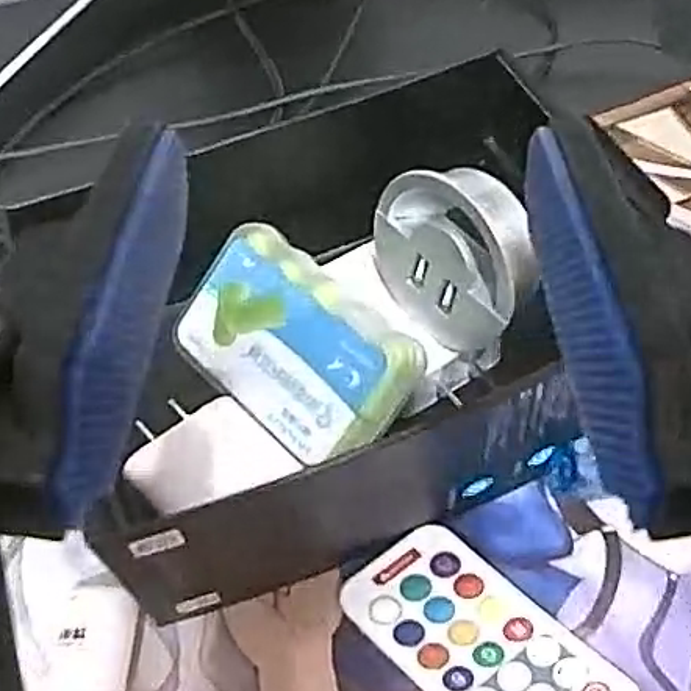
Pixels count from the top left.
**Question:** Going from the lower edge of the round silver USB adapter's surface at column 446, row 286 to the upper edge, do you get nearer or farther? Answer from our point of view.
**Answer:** Nearer.

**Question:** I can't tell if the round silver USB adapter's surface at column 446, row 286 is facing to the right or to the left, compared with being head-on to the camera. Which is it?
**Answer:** To the left.

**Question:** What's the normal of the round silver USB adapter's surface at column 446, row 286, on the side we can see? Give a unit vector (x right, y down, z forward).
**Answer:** x=-0.73, y=0.47, z=-0.50

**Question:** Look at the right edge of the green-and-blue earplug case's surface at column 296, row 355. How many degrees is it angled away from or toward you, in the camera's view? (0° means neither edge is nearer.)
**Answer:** Toward me by 32 degrees.

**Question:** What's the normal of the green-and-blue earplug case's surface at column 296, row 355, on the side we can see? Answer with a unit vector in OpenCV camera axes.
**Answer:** x=-0.49, y=-0.13, z=-0.86

